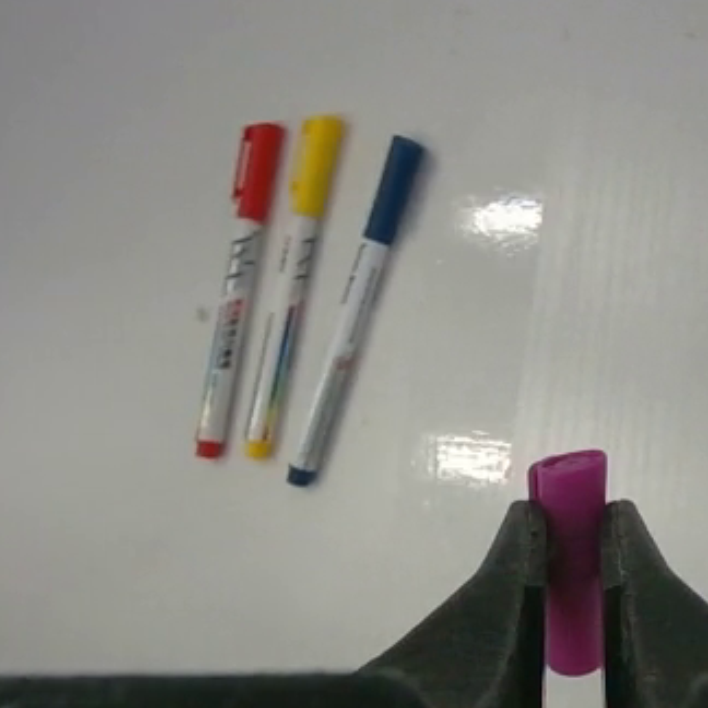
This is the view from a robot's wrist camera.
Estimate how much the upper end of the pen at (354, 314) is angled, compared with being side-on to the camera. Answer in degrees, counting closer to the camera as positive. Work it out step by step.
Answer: Ends: upper (410, 140); lower (300, 486)
Axis, lower to upper (right, down, forward): [0.30, -0.95, -0.09]
Result: 3
